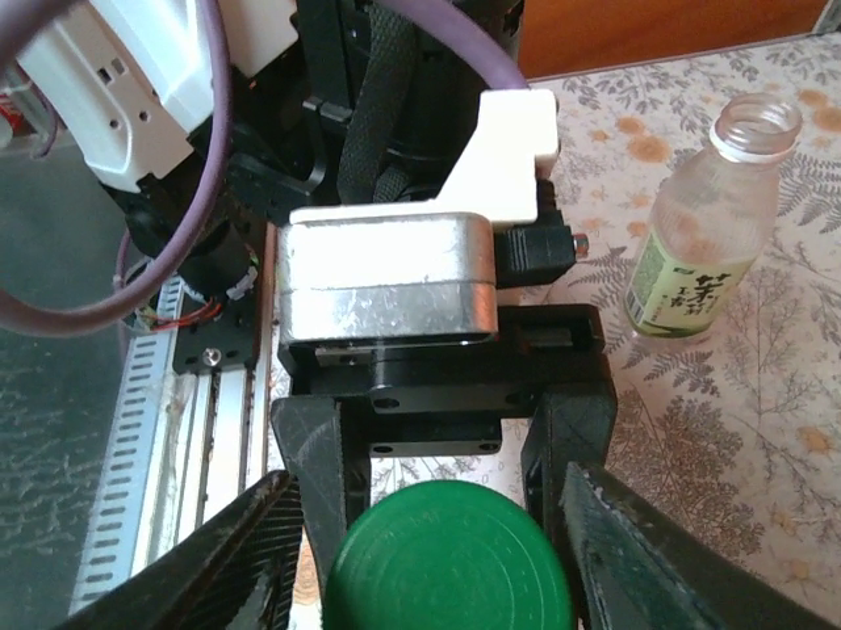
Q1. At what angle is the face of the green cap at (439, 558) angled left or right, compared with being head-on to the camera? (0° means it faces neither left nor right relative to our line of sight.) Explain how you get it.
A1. Normal (right, down, forward): (-0.03, -0.45, -0.89)
Result: 0°

